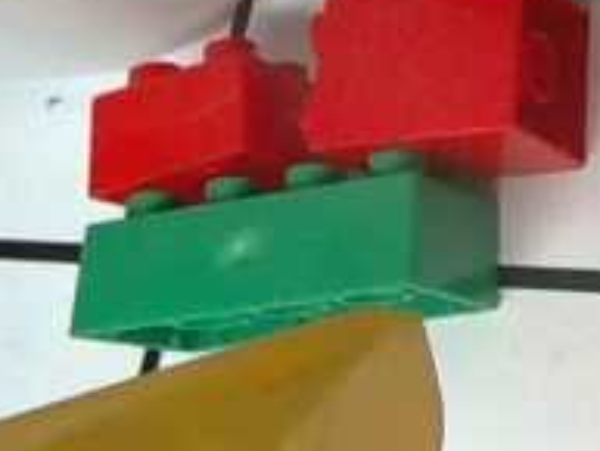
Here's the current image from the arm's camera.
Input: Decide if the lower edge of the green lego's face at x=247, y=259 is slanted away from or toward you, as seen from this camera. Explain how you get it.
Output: Normal (right, down, forward): [-0.56, -0.19, -0.81]
Result: toward
